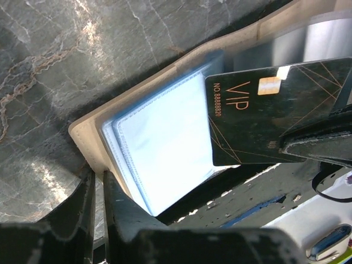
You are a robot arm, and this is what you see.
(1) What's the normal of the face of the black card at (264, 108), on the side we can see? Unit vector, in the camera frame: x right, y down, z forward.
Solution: (0.02, 0.74, -0.67)
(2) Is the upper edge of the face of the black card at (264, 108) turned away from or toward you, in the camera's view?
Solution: toward me
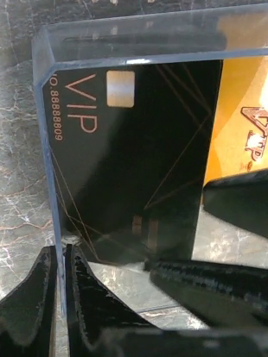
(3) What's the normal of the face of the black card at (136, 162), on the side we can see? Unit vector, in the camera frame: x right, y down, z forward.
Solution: (0.13, 0.51, -0.85)
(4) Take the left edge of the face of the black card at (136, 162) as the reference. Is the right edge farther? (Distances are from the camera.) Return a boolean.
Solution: true
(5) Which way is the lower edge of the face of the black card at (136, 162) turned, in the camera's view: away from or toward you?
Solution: away from me
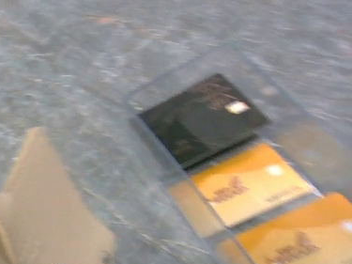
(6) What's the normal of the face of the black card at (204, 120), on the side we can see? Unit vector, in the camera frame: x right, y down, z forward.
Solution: (0.08, -0.55, -0.83)
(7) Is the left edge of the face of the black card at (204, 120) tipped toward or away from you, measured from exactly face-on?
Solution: toward me
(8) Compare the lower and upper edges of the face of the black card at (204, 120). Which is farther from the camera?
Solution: the upper edge
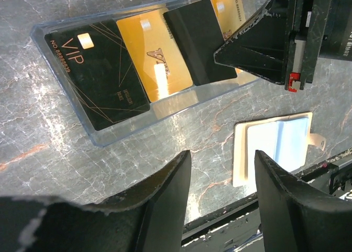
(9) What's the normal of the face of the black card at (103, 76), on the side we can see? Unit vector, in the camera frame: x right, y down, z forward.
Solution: (0.32, 0.28, -0.91)
